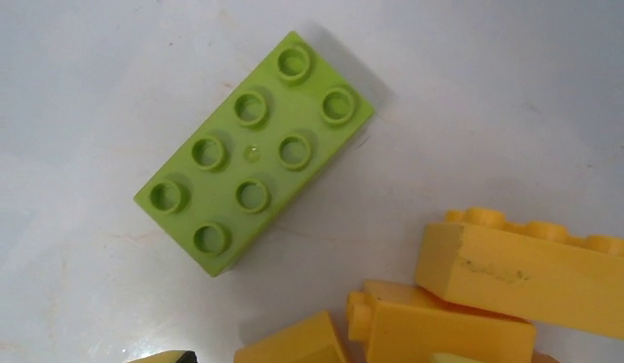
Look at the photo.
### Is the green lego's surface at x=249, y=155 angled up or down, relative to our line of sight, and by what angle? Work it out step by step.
Normal (right, down, forward): x=0.00, y=-0.09, z=-1.00
Result: up by 9°

